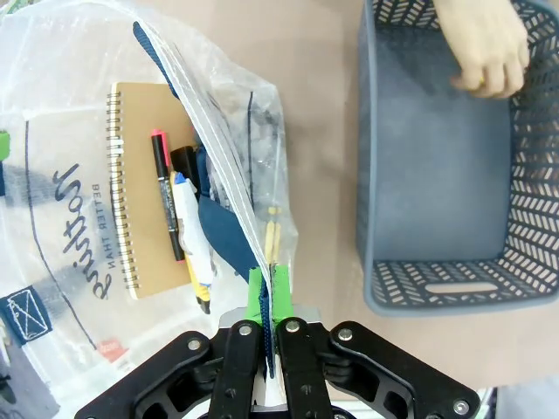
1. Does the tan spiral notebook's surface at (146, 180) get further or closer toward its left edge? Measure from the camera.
closer
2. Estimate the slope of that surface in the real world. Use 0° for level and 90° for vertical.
48 deg
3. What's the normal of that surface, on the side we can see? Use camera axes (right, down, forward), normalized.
x=0.67, y=0.04, z=-0.74
